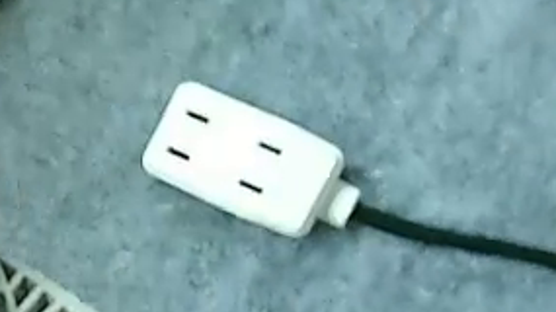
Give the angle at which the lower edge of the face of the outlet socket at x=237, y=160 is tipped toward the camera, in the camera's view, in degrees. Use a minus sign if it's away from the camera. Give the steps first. Normal (right, down, forward): (-0.04, -0.10, -0.99)
Result: 6
